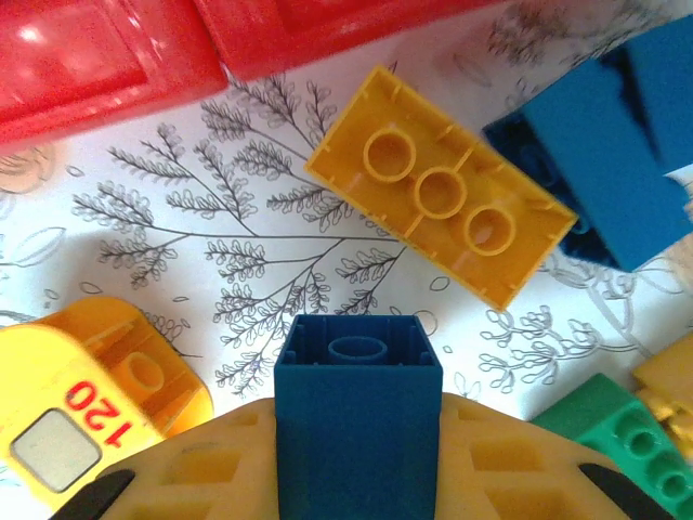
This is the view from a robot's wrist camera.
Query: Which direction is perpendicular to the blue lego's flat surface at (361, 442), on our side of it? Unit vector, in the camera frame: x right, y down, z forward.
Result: (-0.03, 0.10, -0.99)
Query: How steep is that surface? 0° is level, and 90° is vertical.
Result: 2 deg.
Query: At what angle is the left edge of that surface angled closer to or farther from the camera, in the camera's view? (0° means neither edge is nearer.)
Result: 0 deg.
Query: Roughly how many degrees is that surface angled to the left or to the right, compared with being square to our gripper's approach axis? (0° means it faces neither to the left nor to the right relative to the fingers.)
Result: 1 deg to the left.
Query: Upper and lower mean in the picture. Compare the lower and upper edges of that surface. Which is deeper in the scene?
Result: The lower edge.
